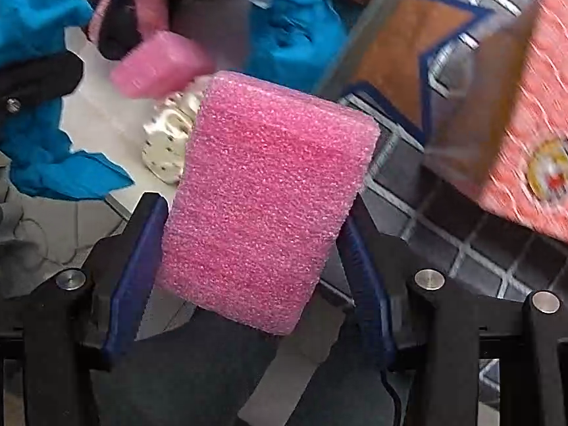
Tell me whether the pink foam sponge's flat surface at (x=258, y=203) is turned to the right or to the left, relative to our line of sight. to the left
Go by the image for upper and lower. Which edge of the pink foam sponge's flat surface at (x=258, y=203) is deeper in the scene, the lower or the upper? the lower edge
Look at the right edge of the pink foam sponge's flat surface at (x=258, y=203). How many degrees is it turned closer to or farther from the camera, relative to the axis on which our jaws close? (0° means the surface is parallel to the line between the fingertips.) closer to the camera by 12 degrees
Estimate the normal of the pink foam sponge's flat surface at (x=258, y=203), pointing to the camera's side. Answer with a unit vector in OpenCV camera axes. [-0.12, 0.31, -0.94]
